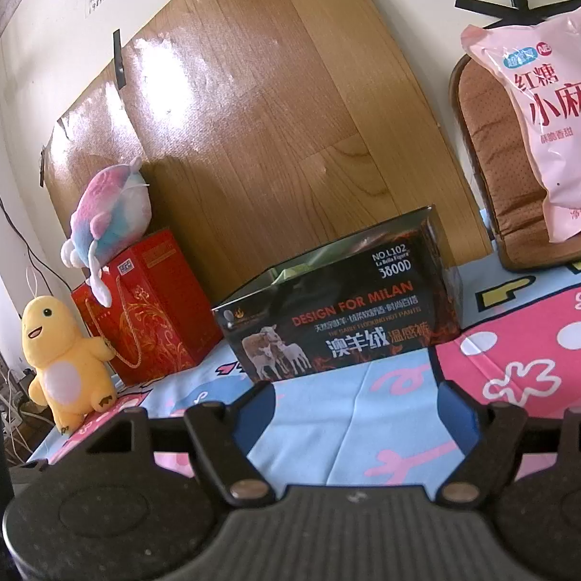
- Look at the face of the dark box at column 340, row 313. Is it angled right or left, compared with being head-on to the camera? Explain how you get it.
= Normal (right, down, forward): (-0.42, 0.37, -0.83)
Result: left
